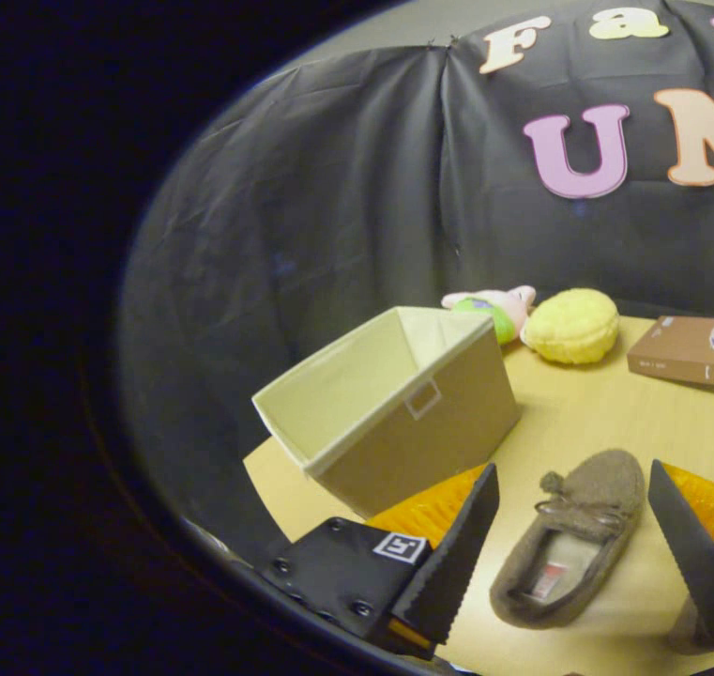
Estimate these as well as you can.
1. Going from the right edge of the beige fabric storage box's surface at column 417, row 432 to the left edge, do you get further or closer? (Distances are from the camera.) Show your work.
Normal (right, down, forward): (0.48, 0.11, -0.87)
Result: Closer
